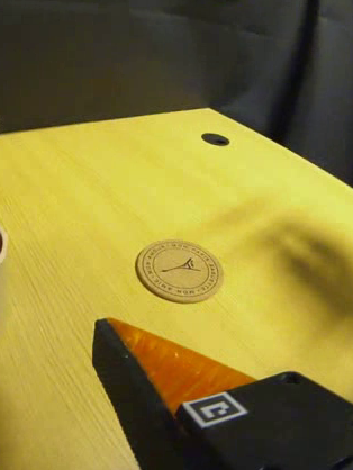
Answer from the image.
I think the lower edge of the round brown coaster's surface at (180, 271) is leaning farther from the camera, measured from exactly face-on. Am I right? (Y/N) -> N
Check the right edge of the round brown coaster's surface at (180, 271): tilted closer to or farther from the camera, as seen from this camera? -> Farther.
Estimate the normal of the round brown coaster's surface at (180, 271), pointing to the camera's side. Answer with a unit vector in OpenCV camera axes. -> x=0.29, y=-0.73, z=-0.62
